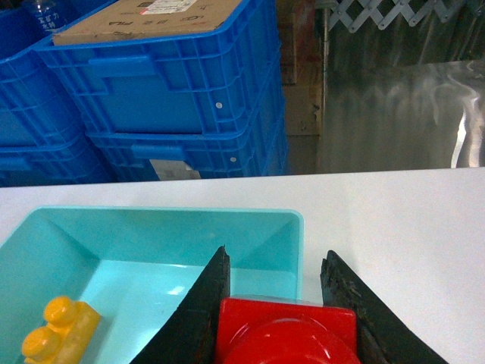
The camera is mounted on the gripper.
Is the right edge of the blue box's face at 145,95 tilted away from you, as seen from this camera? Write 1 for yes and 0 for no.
0
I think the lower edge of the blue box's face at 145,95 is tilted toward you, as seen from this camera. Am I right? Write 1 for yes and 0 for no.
0
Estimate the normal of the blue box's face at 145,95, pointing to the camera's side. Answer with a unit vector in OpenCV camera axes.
x=-0.24, y=0.71, z=-0.66
